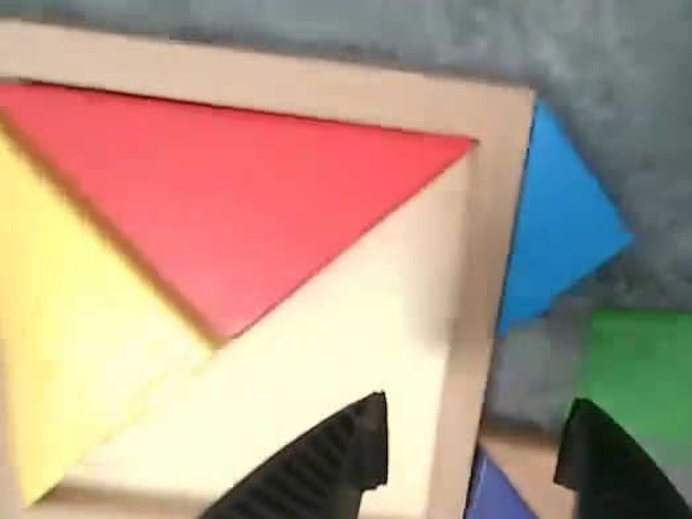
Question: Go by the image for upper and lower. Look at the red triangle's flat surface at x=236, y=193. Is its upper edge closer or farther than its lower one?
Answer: Closer.

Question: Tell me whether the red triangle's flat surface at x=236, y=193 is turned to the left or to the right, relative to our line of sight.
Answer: Left.

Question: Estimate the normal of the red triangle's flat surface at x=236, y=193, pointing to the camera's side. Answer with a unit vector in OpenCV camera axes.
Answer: [-0.15, 0.28, -0.95]

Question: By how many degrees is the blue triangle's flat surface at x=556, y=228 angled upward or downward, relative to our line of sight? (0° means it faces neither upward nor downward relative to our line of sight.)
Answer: 13° down.

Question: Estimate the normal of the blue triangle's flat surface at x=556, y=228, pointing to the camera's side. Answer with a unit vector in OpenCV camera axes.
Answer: [-0.18, 0.27, -0.95]

